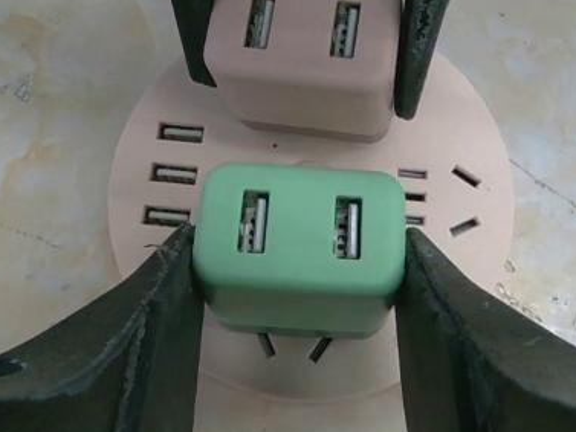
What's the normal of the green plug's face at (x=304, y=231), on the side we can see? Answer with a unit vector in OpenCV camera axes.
(-0.01, -0.33, -0.95)
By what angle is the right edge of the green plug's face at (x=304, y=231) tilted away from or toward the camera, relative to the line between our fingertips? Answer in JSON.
{"direction": "none", "degrees": 0}
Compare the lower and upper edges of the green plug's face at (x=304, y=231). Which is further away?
The upper edge.
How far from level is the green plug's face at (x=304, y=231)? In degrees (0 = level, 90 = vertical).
3°.
